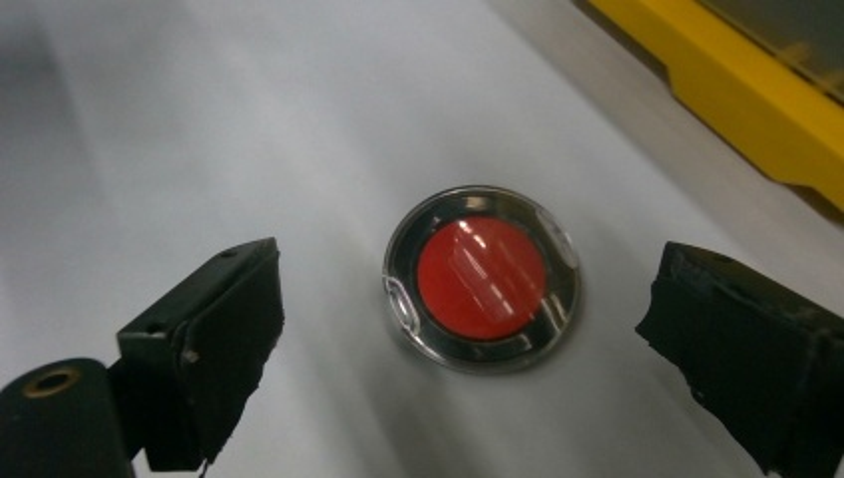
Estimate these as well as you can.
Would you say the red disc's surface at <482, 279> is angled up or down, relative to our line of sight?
up
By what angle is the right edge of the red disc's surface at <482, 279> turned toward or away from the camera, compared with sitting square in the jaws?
toward by 4°
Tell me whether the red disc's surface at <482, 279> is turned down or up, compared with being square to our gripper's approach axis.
up
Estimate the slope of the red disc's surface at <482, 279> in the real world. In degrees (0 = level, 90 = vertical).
2°
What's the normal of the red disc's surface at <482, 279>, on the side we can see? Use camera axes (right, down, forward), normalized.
x=-0.07, y=-0.39, z=-0.92
